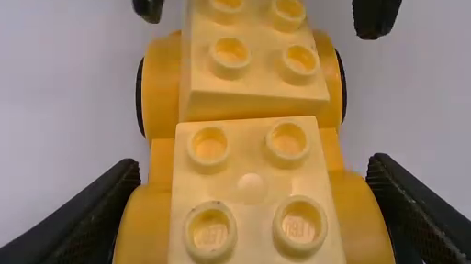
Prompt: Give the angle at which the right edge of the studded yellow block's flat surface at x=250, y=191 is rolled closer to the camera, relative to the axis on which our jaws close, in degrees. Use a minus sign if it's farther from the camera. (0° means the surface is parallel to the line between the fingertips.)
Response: -5

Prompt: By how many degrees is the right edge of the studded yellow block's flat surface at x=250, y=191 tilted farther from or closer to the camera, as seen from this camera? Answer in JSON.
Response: {"direction": "farther", "degrees": 5}

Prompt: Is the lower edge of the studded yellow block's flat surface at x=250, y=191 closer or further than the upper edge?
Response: Closer.

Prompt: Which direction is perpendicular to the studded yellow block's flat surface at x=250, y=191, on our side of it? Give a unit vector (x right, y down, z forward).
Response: [0.05, -0.48, -0.88]

